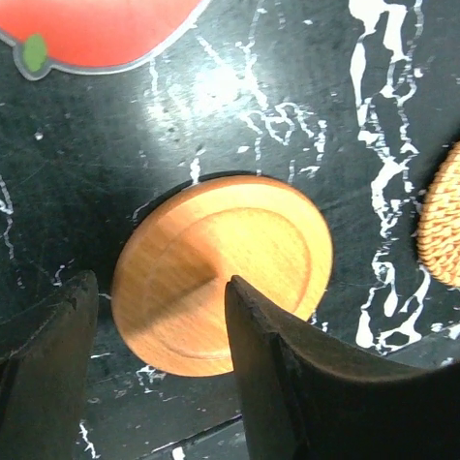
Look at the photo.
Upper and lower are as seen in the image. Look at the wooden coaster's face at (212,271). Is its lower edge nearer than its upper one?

no

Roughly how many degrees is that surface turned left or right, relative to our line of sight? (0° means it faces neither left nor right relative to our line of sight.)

right by 24°

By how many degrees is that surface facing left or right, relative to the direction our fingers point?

right by 16°

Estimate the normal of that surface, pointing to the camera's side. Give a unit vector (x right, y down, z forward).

(0.38, 0.42, -0.82)

